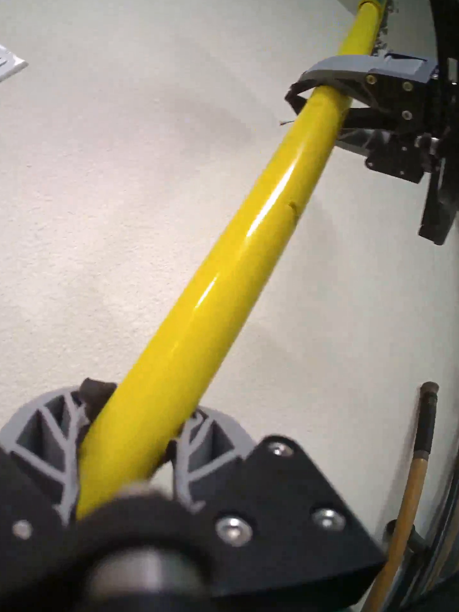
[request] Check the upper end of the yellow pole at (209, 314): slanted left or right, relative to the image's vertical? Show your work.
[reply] Ends: upper (336, 91); lower (76, 516)
Result: Right
